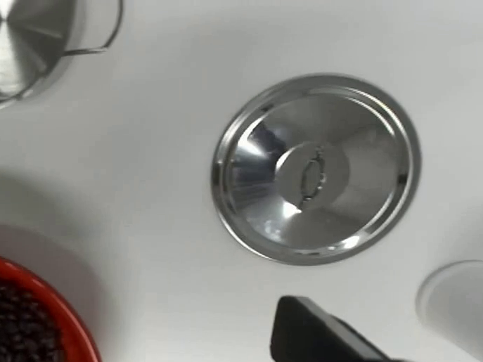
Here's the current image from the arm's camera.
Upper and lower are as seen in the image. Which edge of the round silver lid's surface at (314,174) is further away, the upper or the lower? lower
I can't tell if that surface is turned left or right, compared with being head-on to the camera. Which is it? right
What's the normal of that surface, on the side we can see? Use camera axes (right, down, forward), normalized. (0.18, 0.17, -0.97)
